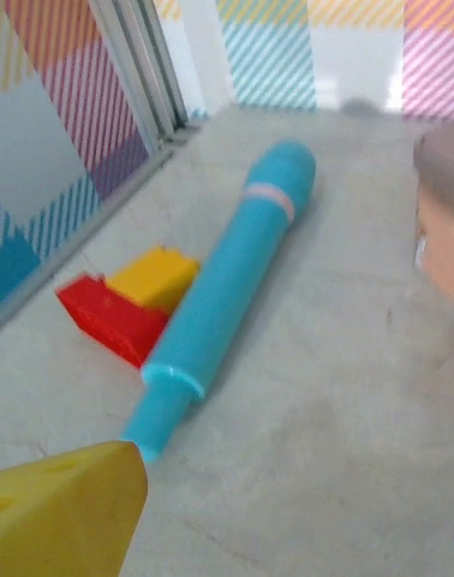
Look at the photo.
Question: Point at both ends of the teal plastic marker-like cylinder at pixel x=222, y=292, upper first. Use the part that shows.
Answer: x=300, y=143 and x=137, y=458

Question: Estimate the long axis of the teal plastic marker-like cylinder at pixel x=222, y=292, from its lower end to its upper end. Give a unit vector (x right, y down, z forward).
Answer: x=0.37, y=-0.75, z=0.55

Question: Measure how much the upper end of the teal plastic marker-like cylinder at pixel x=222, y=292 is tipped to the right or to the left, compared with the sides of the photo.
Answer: 27 degrees right

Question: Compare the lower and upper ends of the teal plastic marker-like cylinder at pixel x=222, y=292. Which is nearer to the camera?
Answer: lower

